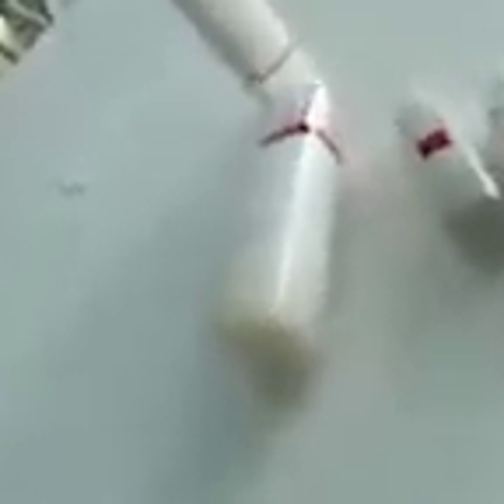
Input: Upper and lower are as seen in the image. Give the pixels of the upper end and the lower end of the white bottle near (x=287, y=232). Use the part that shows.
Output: (x=312, y=84) and (x=265, y=381)
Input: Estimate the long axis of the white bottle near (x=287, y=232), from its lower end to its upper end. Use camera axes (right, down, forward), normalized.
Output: x=0.14, y=-0.77, z=0.62
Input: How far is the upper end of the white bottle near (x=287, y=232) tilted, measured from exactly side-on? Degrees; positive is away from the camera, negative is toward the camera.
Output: 42
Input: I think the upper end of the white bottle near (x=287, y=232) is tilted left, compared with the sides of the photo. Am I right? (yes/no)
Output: no
